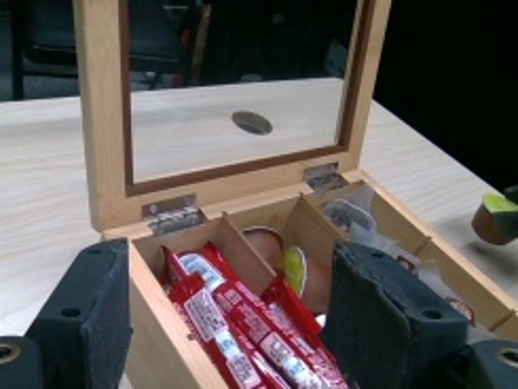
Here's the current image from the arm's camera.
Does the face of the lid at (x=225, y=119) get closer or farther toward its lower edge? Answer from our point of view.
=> Farther
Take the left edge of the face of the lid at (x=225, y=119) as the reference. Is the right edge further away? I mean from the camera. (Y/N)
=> Y
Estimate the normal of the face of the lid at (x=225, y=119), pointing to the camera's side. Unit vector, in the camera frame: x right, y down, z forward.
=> x=0.67, y=0.39, z=-0.63
